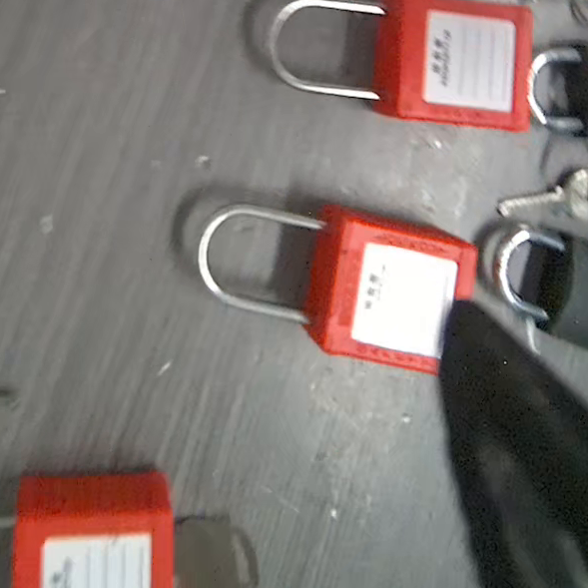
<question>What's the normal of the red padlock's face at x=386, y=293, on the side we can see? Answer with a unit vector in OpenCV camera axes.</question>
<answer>[0.32, 0.30, -0.90]</answer>
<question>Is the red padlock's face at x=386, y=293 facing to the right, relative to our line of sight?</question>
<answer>Yep.</answer>
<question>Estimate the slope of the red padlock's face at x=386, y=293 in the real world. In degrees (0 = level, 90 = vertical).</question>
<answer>0 deg.</answer>
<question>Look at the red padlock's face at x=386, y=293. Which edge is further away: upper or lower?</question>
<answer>Lower.</answer>
